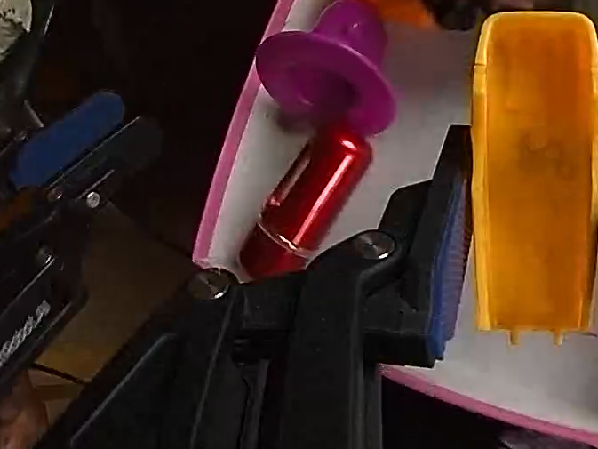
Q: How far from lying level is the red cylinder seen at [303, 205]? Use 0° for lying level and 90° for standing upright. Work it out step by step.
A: Ends: lower [253, 280]; upper [355, 130]
Axis, upper to lower (right, down, forward): x=-0.55, y=0.79, z=0.26
Up: x=-0.61, y=-0.10, z=-0.79
Result: 3 deg
